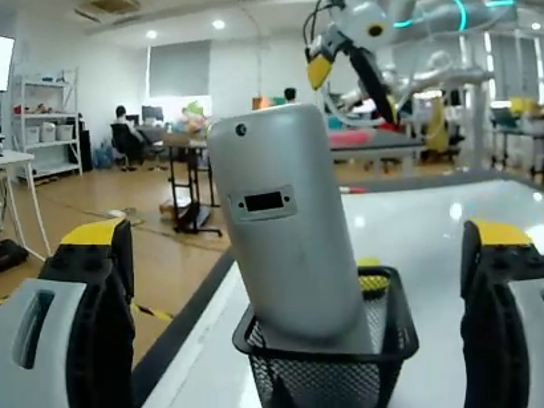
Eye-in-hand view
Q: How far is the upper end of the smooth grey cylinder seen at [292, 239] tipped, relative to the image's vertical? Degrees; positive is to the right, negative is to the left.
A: -13
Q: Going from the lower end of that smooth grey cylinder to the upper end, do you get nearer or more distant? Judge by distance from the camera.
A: Nearer
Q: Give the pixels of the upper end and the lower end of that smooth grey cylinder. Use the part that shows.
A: [265, 109] and [324, 365]
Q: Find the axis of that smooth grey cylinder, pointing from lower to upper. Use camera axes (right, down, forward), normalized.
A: [-0.20, -0.97, -0.17]
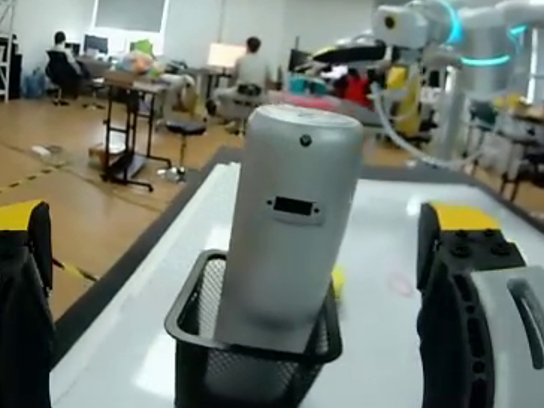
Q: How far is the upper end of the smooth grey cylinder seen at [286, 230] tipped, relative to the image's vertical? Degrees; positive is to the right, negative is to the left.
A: 12
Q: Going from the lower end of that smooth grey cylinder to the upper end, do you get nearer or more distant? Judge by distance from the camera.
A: Nearer
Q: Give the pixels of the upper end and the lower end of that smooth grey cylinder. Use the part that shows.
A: [307, 107] and [257, 348]
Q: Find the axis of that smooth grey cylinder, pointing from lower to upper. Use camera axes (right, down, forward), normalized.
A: [0.14, -0.90, -0.40]
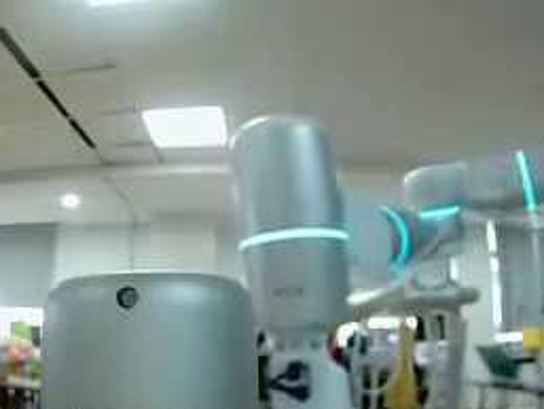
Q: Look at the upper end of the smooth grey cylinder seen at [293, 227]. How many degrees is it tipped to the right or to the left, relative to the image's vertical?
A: 6° left
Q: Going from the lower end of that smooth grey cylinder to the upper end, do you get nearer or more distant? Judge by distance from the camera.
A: More distant
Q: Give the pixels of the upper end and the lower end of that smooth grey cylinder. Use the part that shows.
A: [278, 115] and [303, 340]
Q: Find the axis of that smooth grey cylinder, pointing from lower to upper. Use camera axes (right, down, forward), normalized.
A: [-0.11, -0.96, 0.24]
